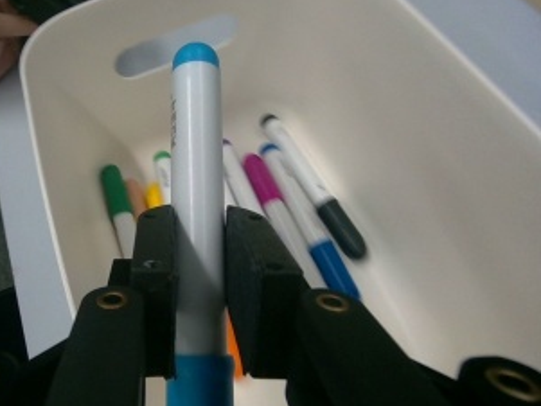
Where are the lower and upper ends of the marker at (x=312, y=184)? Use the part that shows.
(x=361, y=258) and (x=265, y=115)
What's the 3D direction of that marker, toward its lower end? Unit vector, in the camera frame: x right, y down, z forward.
x=0.47, y=0.81, z=-0.36
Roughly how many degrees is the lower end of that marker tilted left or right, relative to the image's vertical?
34 degrees right
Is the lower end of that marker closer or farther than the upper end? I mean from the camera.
closer
